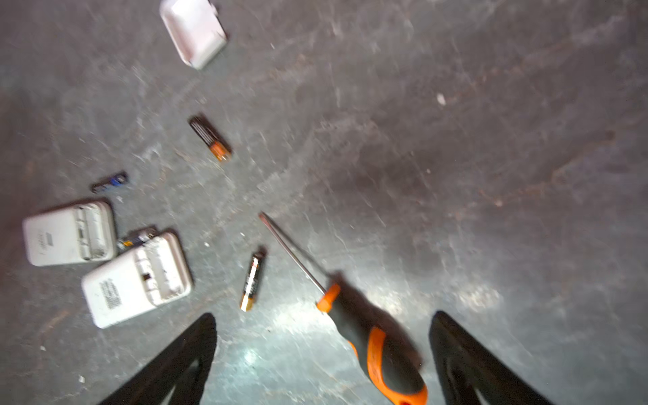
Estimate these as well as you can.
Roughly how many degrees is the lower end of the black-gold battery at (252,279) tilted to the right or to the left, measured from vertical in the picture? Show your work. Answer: Ends: lower (245,311); upper (259,249)
Result: 13° to the left
